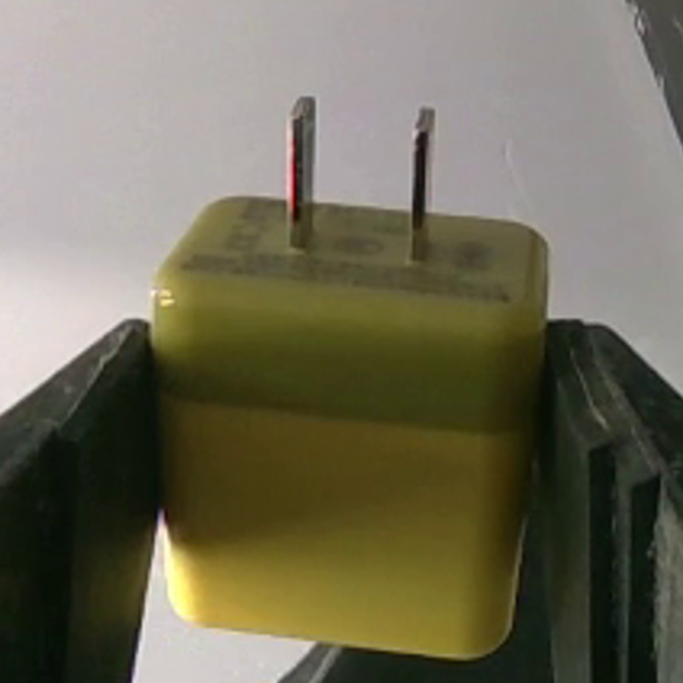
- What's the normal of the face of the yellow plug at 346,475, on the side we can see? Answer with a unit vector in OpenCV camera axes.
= x=-0.18, y=0.49, z=-0.85
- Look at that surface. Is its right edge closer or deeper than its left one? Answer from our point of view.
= closer
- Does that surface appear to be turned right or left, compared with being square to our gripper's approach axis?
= left
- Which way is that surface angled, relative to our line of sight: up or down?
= down
